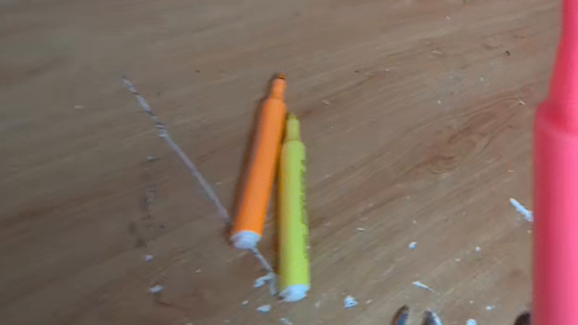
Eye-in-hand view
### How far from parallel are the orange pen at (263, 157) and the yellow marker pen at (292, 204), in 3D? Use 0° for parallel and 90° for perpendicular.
9 degrees.

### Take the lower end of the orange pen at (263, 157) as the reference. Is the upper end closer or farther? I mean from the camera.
Farther.

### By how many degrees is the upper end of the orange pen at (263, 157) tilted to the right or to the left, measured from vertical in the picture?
Right by 12 degrees.

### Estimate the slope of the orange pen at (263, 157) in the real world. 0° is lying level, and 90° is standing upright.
0 degrees.

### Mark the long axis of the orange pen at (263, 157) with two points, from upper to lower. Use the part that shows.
(281, 74) and (243, 248)

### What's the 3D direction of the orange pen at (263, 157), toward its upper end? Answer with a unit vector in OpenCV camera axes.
[0.11, -0.86, 0.50]

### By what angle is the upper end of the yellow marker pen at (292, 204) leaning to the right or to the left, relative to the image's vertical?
Left by 1 degree.

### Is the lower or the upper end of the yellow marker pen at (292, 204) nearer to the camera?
Lower.

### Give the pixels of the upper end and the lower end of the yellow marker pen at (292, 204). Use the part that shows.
(291, 114) and (294, 301)

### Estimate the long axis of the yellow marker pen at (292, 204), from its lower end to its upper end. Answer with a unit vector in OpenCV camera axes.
[-0.05, -0.86, 0.50]

